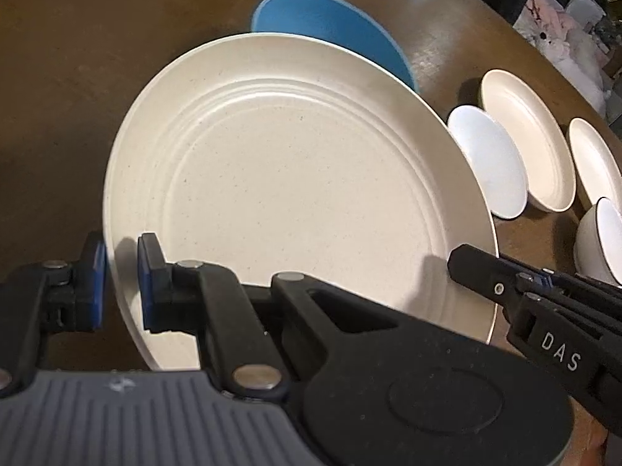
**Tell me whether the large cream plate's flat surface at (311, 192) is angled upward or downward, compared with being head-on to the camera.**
up

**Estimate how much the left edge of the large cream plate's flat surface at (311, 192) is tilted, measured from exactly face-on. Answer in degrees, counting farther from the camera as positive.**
-32

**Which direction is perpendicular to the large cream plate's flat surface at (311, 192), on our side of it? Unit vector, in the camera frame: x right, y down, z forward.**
[0.51, -0.24, -0.83]

